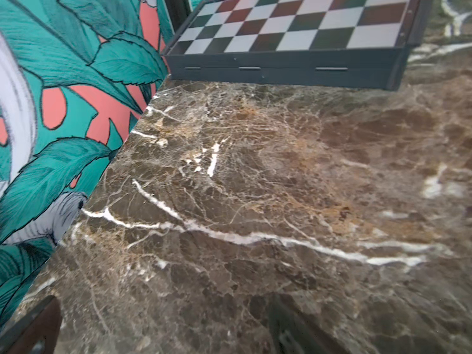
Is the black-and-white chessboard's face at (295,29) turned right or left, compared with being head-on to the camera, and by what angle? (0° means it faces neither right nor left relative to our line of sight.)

7° left

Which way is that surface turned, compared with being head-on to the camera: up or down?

up

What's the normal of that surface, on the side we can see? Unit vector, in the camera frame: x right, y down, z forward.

x=-0.13, y=-0.52, z=-0.84

